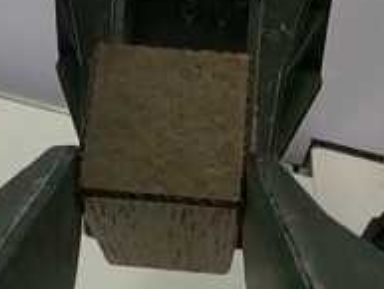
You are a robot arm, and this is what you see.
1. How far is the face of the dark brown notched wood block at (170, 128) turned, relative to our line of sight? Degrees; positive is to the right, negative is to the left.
-2
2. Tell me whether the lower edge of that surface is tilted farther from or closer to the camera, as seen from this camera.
Closer.
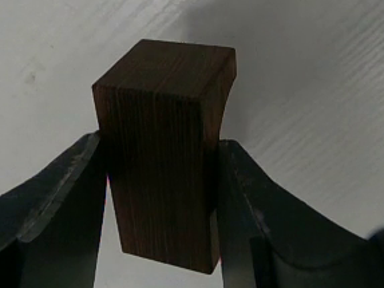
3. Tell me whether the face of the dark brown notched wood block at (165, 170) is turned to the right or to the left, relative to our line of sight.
Left.
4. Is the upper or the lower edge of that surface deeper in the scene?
Lower.
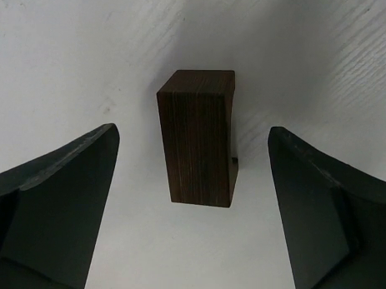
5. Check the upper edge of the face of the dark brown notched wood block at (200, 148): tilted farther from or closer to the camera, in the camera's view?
Closer.
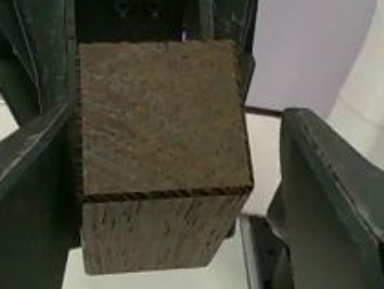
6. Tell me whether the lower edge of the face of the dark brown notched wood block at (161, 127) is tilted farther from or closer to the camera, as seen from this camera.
Closer.
